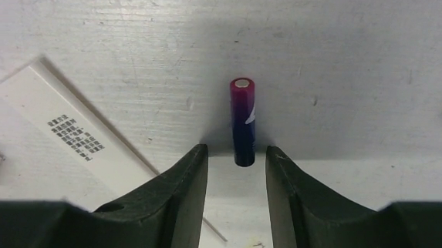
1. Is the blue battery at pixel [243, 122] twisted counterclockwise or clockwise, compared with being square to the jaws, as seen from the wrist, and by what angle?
Counterclockwise by 2 degrees.
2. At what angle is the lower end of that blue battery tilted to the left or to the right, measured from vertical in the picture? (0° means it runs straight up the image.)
To the right by 1 degree.
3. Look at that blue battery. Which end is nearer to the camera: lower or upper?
The upper end.
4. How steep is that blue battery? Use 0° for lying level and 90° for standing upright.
0 degrees.
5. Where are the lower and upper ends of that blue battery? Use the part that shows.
[244, 166] and [243, 78]
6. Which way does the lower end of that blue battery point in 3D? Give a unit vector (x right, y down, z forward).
x=0.06, y=0.79, z=0.61
